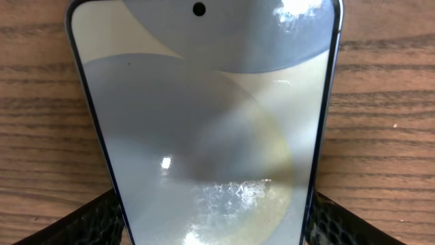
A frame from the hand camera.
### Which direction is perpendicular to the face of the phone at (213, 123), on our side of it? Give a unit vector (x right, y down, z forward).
[-0.04, 0.41, -0.91]

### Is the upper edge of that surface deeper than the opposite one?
Nope.

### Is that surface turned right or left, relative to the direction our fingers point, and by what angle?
2° left.

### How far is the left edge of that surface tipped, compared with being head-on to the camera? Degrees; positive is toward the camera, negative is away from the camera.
-4

